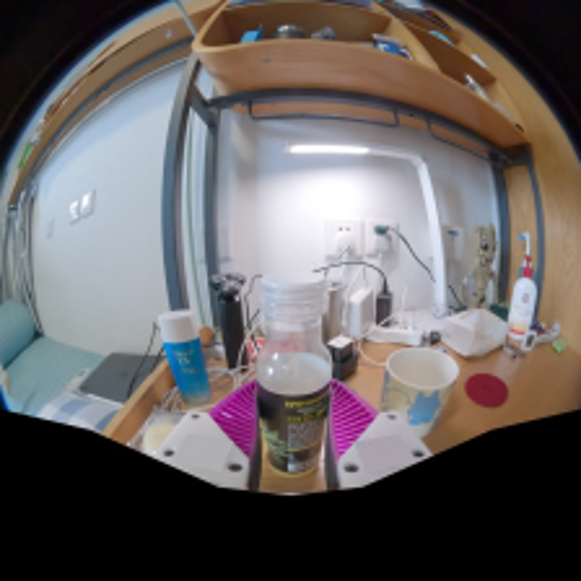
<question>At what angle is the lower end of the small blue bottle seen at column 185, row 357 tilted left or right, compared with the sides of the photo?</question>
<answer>15° right</answer>
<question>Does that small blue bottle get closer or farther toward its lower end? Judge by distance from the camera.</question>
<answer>farther</answer>
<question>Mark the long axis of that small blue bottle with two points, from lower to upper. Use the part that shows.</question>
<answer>column 198, row 402 and column 174, row 311</answer>
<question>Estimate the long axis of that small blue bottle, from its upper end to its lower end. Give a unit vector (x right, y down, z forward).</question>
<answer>x=0.04, y=0.97, z=0.25</answer>
